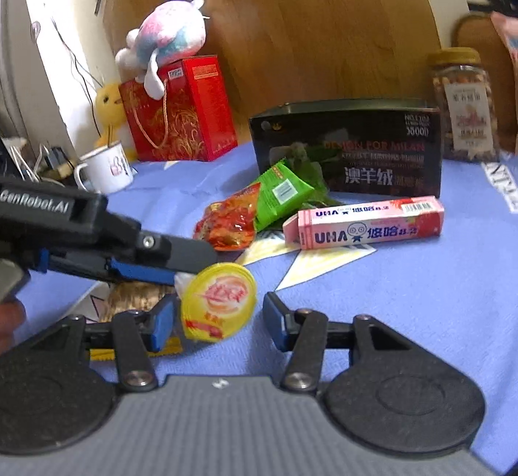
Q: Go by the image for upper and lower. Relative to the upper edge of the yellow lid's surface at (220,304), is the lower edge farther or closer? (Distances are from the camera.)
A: farther
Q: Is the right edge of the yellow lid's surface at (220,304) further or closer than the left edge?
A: further
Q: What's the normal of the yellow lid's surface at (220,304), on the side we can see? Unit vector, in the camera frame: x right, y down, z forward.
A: x=0.56, y=0.32, z=-0.76
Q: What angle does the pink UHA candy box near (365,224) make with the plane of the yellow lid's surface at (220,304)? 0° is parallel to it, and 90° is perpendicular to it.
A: 43 degrees
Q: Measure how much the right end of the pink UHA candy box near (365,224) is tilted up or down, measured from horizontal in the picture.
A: 7 degrees up
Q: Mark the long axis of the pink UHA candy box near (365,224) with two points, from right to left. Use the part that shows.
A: (444,214) and (283,234)
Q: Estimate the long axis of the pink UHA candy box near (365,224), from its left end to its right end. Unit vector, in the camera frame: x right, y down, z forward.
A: x=0.97, y=-0.11, z=-0.21
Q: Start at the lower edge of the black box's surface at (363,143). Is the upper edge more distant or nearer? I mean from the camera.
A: nearer
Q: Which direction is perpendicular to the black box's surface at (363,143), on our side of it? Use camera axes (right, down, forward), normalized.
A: x=-0.47, y=0.51, z=-0.72
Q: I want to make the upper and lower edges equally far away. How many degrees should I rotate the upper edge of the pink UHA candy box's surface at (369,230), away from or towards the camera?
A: turn it 29 degrees away from the camera
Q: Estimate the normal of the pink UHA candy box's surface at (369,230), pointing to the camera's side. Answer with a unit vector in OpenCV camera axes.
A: x=-0.15, y=0.49, z=-0.86
